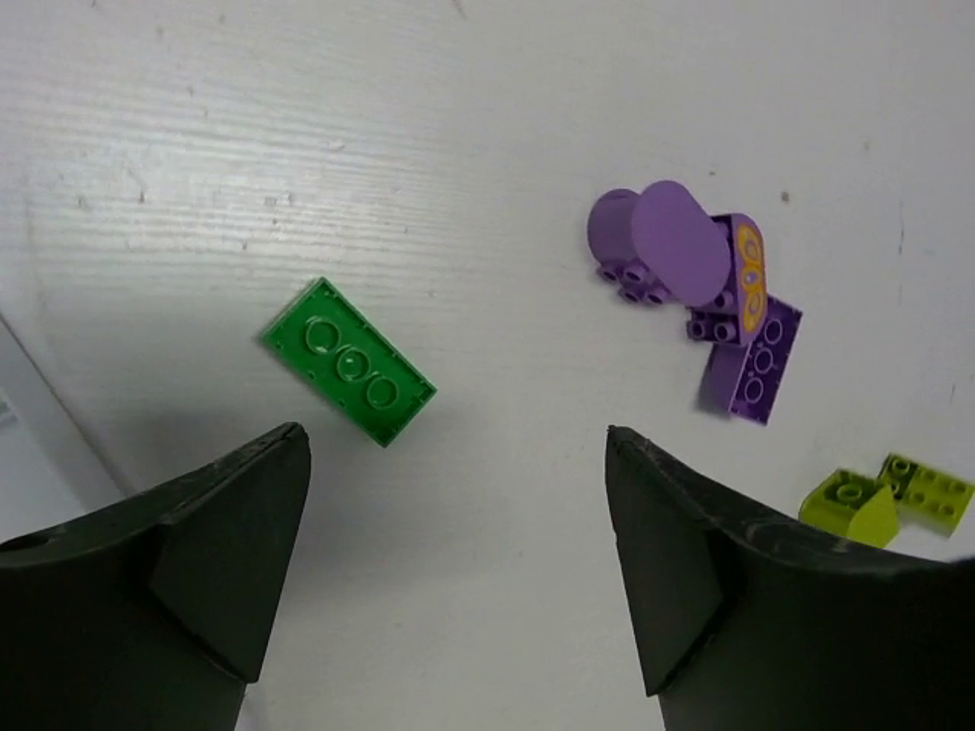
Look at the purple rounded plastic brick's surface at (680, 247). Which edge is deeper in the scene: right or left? The right edge.
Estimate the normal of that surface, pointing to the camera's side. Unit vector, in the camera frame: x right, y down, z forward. (0.43, 0.15, -0.89)
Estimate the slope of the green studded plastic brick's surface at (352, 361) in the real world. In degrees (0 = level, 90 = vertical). 1°.
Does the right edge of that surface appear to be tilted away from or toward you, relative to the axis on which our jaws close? Away from me.
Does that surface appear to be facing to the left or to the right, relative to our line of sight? To the right.
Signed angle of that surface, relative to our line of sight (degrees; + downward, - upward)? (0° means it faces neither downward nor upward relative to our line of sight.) 8
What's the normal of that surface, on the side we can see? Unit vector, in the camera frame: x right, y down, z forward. (0.42, 0.14, -0.90)
